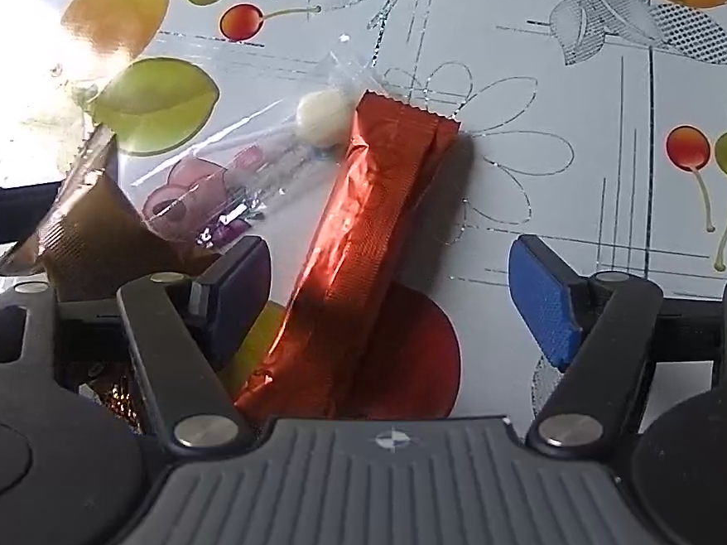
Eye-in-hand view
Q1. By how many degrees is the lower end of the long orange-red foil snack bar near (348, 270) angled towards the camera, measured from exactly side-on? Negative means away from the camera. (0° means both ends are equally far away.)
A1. 8

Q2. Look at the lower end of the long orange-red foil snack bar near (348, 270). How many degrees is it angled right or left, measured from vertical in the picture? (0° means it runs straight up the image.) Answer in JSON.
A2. {"direction": "left", "degrees": 20}

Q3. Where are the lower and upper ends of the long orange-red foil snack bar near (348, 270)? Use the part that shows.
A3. (286, 435) and (409, 102)

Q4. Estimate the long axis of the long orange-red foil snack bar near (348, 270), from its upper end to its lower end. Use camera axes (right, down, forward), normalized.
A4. x=-0.33, y=0.93, z=-0.13

